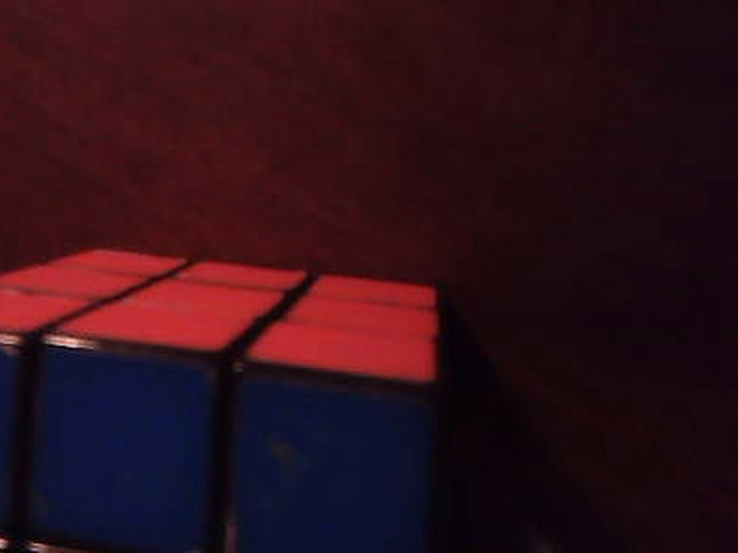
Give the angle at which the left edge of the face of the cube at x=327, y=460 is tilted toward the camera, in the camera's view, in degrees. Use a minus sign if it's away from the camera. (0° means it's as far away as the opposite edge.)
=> -7
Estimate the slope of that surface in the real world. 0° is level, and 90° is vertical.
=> 0 degrees
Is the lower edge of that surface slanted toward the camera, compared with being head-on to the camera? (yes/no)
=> No
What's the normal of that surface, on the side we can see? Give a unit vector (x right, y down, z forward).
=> [-0.06, 0.14, -0.99]
